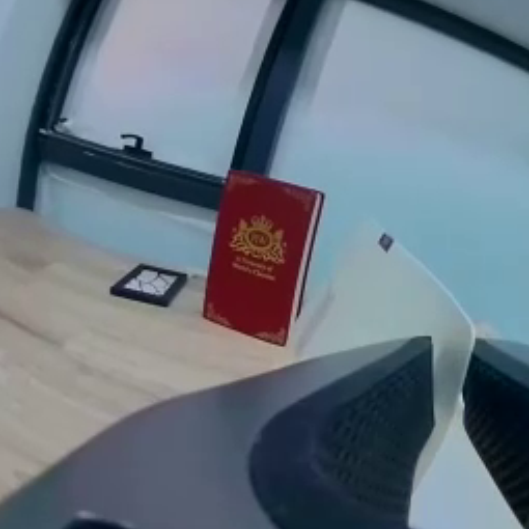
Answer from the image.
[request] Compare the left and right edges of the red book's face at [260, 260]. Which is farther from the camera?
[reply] left
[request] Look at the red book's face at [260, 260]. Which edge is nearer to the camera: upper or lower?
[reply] upper
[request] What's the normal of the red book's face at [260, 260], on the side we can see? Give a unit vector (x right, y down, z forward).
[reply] x=-0.47, y=0.17, z=-0.86
